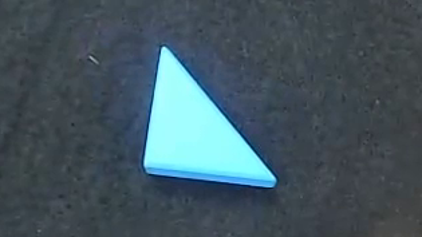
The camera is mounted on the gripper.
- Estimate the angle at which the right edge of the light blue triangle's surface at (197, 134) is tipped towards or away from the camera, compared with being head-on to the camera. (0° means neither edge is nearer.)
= 2 degrees towards
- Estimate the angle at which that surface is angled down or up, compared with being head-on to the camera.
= 17 degrees up
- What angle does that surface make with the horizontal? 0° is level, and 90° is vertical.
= 2 degrees
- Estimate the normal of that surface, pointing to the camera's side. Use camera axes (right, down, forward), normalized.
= x=-0.01, y=-0.31, z=-0.95
